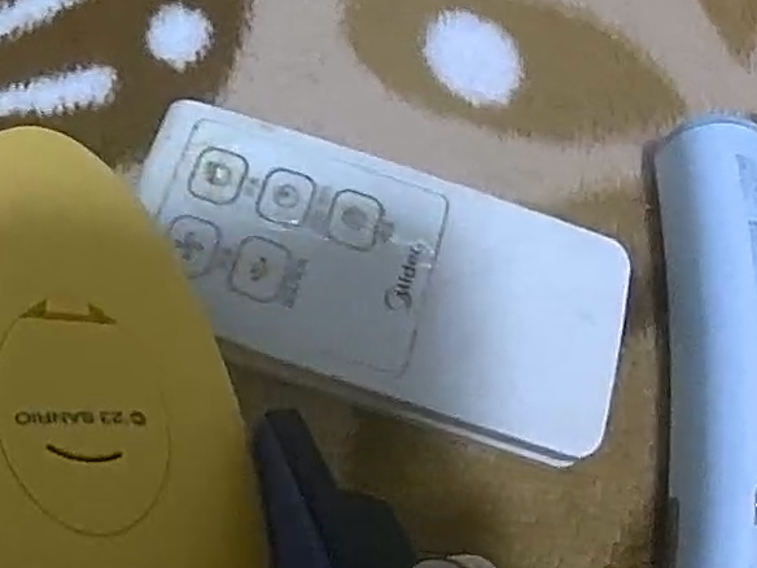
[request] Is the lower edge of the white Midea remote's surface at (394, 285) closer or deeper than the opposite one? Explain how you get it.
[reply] Normal (right, down, forward): (0.18, -0.34, -0.92)
Result: closer
